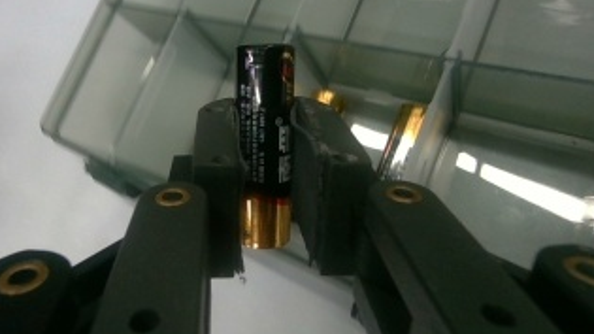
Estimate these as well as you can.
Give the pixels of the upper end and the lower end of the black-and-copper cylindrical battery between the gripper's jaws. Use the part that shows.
(265,45) and (272,247)
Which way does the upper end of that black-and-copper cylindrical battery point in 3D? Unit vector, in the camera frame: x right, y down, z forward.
[-0.01, -0.93, -0.37]
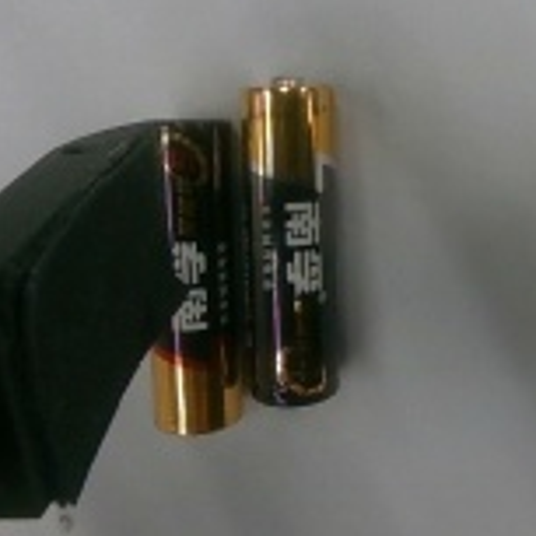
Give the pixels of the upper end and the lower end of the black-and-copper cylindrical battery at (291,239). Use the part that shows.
(287,78) and (297,405)
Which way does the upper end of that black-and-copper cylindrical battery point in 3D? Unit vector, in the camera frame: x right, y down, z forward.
[-0.04, -0.98, -0.19]
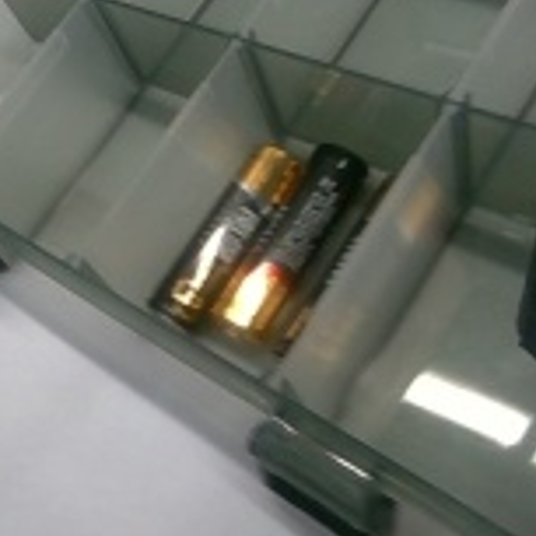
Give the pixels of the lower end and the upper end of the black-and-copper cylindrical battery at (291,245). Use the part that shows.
(231,333) and (353,154)
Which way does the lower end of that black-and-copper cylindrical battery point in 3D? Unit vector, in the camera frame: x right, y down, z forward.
[-0.54, 0.81, -0.24]
